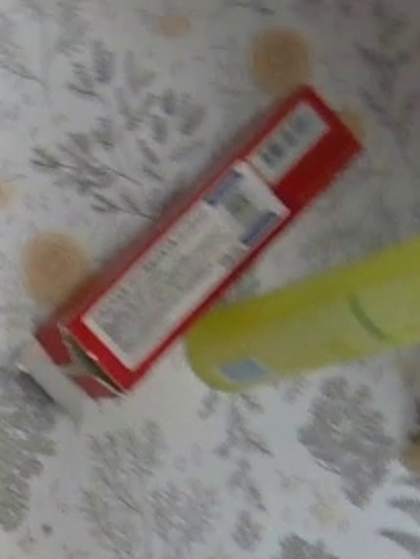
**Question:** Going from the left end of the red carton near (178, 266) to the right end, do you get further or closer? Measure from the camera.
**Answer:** Further.

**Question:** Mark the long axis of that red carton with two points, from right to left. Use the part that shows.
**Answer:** (338, 113) and (48, 392)

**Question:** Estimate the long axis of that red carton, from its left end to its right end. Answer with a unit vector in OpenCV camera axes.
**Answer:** [0.60, -0.62, 0.50]

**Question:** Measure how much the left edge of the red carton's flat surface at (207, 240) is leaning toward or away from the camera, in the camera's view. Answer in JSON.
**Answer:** {"direction": "toward", "degrees": 30}

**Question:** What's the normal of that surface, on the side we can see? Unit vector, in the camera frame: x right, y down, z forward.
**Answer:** [0.49, -0.23, -0.84]

